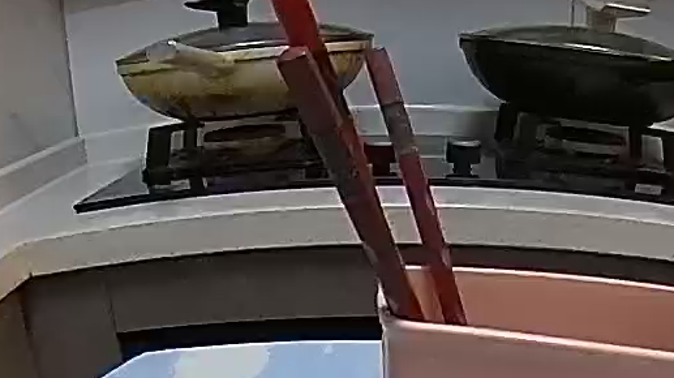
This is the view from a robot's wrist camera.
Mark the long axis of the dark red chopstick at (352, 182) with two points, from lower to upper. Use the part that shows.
(411, 322) and (290, 46)

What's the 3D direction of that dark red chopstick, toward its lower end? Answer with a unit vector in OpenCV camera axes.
x=0.35, y=0.83, z=0.42

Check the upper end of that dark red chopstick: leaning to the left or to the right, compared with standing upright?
To the left

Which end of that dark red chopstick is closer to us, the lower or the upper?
The upper end

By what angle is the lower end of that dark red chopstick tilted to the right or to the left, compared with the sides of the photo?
24° to the right

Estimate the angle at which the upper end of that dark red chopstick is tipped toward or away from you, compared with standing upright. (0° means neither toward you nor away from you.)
17° toward me

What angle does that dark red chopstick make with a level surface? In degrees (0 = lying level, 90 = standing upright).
65°

